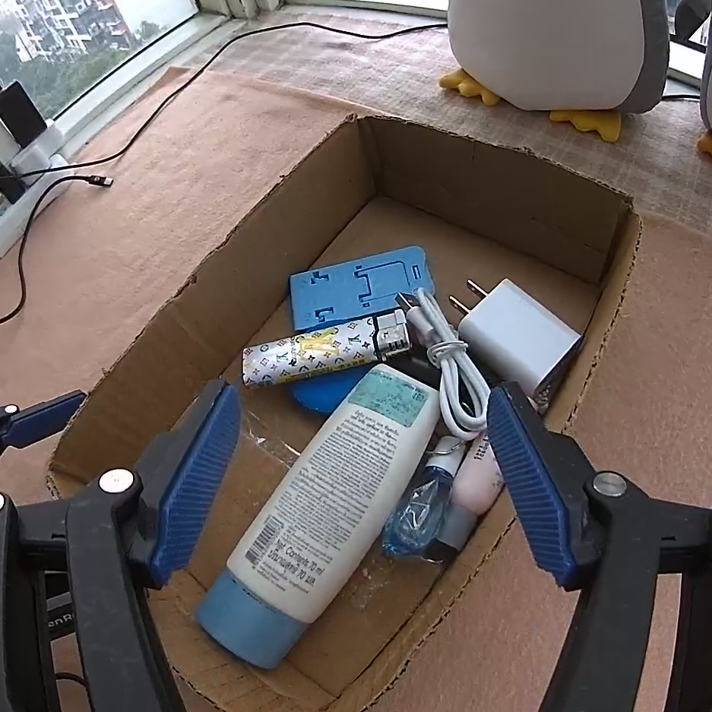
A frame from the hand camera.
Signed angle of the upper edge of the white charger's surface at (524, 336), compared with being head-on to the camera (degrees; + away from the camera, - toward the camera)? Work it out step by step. Normal (right, down, forward): (-0.23, -0.41, -0.88)
Result: 26
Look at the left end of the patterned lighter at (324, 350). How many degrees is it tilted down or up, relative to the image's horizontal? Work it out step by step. Ends: left (240, 370); right (407, 328)
Result: 14 degrees down
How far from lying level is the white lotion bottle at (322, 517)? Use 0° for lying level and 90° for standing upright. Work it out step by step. Ends: lower (232, 652); upper (406, 373)
Axis, upper to lower (right, down, forward): (-0.50, 0.81, -0.30)
Up: (-0.21, -0.42, -0.88)
Result: 2 degrees
